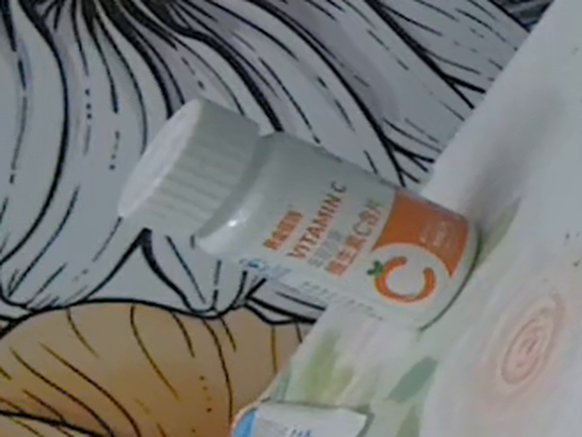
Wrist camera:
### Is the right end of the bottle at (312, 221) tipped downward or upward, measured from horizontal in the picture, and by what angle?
down by 24 deg

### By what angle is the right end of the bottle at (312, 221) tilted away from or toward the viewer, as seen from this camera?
away by 10 deg

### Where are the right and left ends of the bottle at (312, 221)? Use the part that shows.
(458, 286) and (145, 146)

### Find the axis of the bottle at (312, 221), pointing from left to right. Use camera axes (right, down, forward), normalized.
(0.86, 0.48, 0.17)

